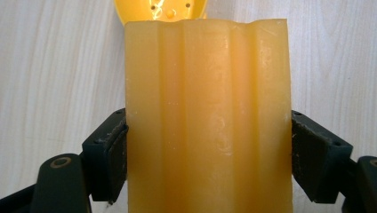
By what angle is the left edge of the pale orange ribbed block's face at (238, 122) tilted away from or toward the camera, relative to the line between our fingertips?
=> 6 deg toward
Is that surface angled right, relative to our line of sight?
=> Yes
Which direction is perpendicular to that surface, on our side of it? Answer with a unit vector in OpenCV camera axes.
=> x=0.11, y=0.01, z=-0.99
